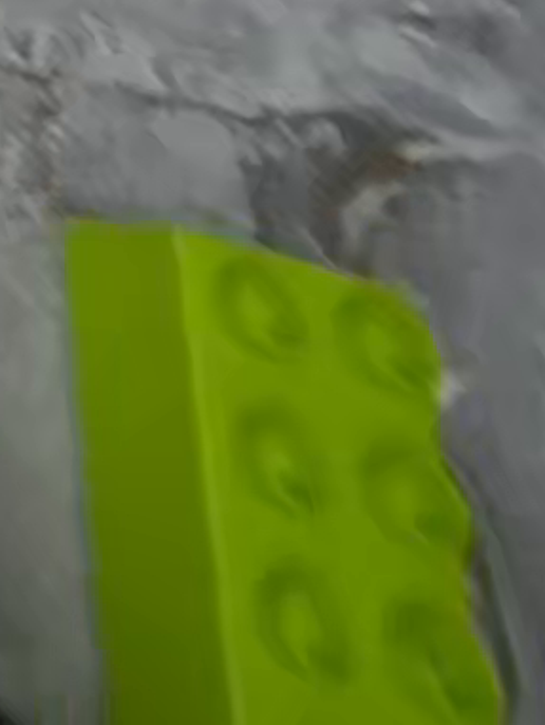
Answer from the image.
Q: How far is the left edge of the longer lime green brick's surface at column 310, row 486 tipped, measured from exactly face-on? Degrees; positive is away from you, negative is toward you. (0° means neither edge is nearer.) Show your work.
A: Normal (right, down, forward): (0.72, -0.03, -0.69)
Result: -47
